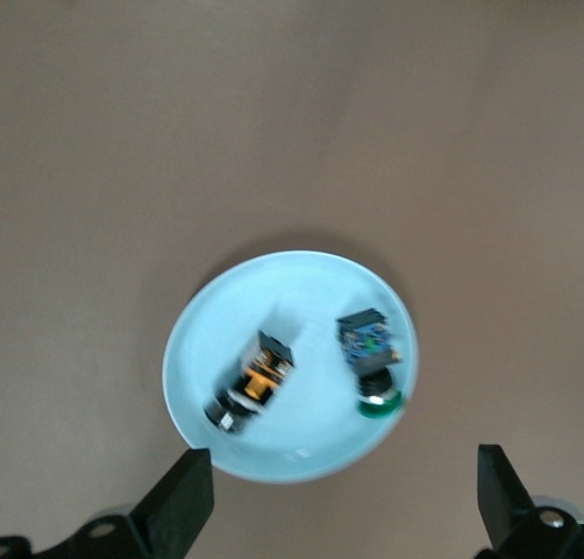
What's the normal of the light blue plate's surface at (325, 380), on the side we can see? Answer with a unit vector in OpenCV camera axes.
(0.14, 0.27, -0.95)

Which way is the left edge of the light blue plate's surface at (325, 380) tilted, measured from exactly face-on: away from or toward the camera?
toward

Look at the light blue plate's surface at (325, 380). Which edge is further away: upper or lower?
lower

